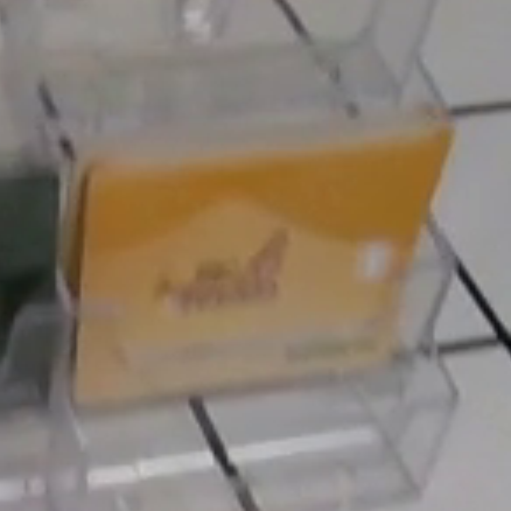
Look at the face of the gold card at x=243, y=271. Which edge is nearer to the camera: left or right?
The left edge
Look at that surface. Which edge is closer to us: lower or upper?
The upper edge
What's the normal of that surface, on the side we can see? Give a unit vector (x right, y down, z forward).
x=0.45, y=0.25, z=-0.86
